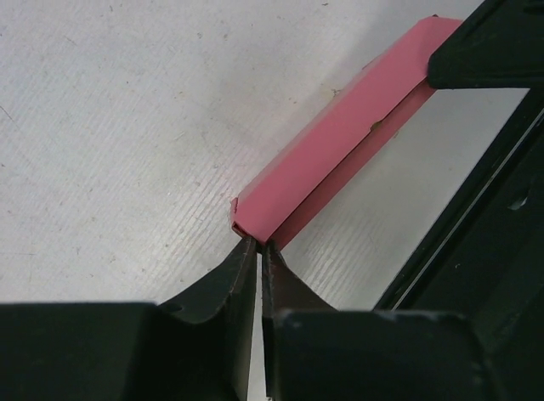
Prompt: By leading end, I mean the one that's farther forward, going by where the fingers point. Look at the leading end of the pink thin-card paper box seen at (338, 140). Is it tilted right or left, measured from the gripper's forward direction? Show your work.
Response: Ends: upper (454, 15); lower (245, 240)
Axis, lower to upper (right, down, forward): [0.68, -0.73, -0.08]
Fingers: [0.01, -0.76, 0.65]
Result: right

